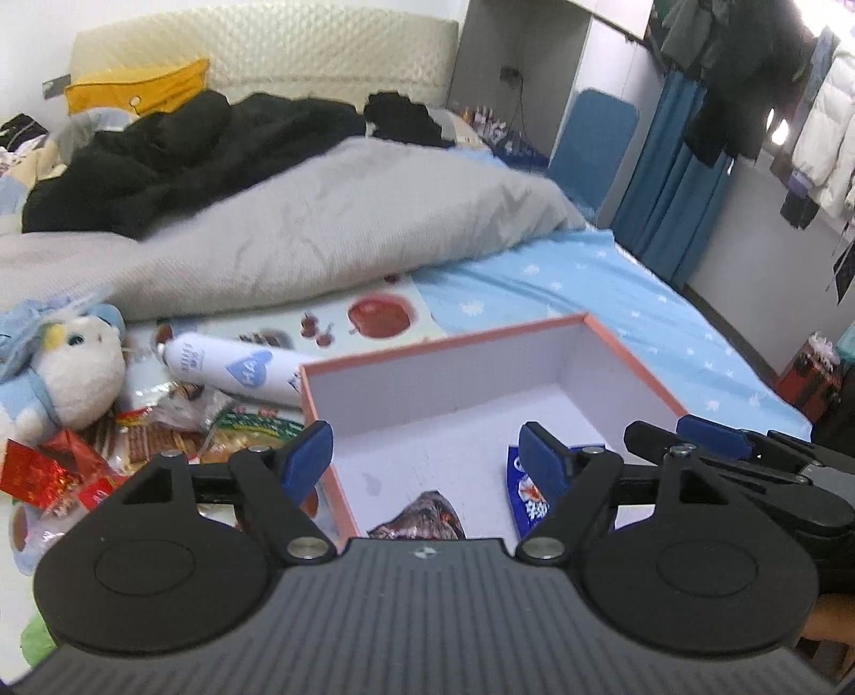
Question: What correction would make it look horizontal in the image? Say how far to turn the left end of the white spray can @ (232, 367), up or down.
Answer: Turn it 13° down

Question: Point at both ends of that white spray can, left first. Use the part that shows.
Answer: (158, 348) and (307, 383)

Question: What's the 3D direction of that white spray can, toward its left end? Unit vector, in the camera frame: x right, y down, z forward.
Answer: [-0.98, -0.18, -0.09]

